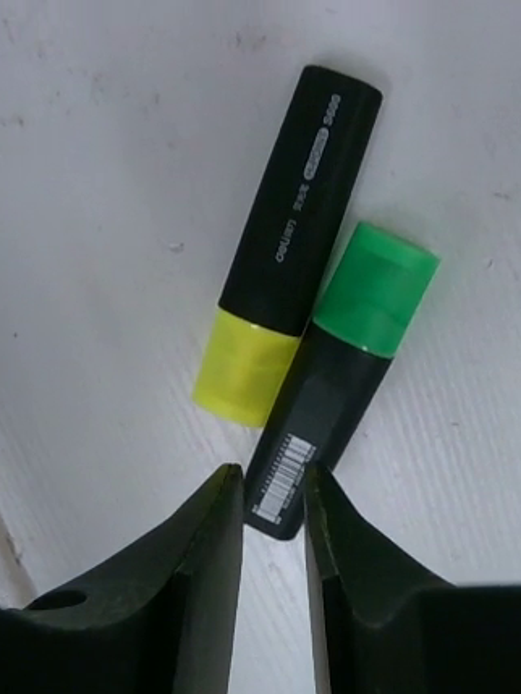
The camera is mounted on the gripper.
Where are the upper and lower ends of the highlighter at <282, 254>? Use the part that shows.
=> <344, 74> and <225, 418>
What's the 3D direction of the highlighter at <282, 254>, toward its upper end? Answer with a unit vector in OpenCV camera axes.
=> (0.32, -0.92, -0.22)
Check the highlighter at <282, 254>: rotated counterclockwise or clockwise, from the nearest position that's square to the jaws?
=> Clockwise.
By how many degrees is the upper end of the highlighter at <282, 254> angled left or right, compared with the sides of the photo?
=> Right by 19°.
